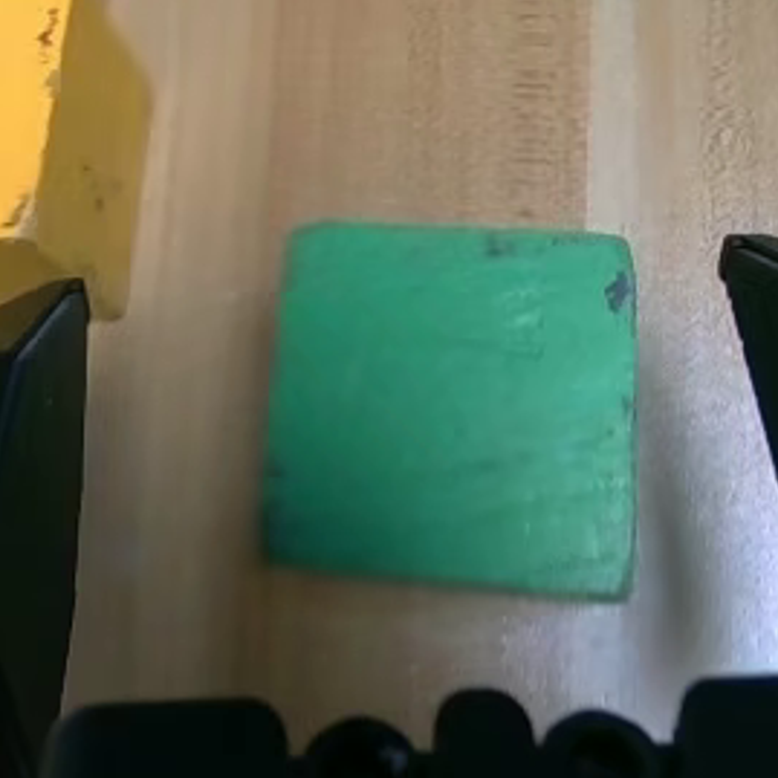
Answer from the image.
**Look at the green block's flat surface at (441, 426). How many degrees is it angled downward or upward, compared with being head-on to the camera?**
7 deg upward.

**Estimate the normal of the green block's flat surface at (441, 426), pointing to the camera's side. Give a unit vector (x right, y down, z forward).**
x=-0.03, y=-0.15, z=-0.99

